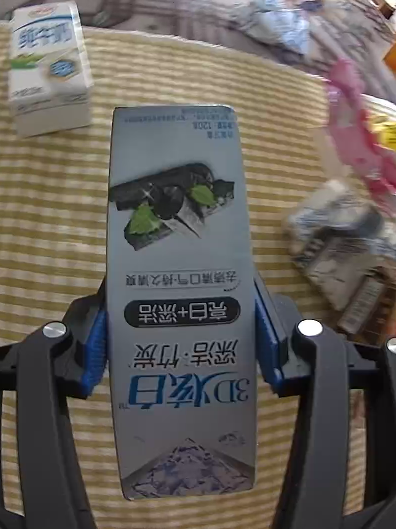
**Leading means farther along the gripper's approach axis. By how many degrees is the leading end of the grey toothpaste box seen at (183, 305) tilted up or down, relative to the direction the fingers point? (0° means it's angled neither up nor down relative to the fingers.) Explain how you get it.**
Ends: upper (176, 104); lower (192, 499)
Axis, lower to upper (right, down, forward): (-0.05, -0.99, 0.12)
Fingers: (-0.05, -0.48, 0.88)
Result: Up by 54 degrees

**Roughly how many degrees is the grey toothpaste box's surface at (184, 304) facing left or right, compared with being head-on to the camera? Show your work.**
Normal (right, down, forward): (0.12, -0.13, -0.99)
Result: Right by 4 degrees

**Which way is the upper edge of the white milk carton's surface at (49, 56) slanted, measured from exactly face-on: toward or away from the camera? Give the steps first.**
Normal (right, down, forward): (0.30, -0.21, -0.93)
Result: Away

